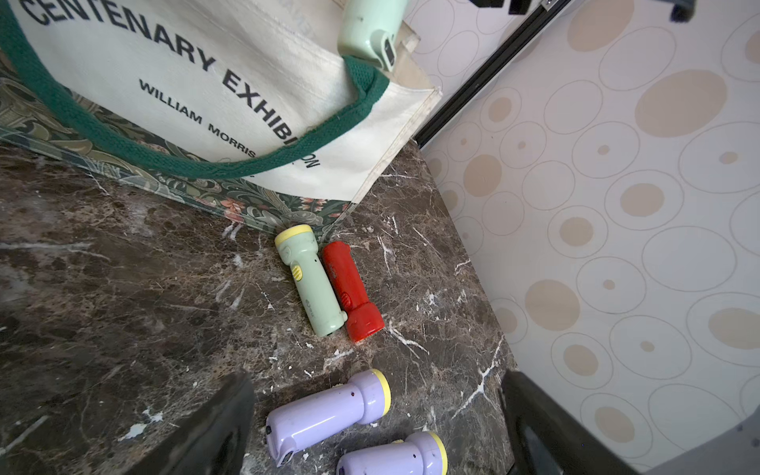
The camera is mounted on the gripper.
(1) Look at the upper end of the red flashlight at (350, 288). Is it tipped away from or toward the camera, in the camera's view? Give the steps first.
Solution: Ends: upper (332, 242); lower (368, 336)
Axis, lower to upper (right, down, forward): [-0.41, -0.84, 0.36]
Result: Away from the camera
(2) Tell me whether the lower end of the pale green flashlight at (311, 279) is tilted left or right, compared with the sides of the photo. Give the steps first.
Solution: Ends: lower (331, 332); upper (291, 227)
Result: Right
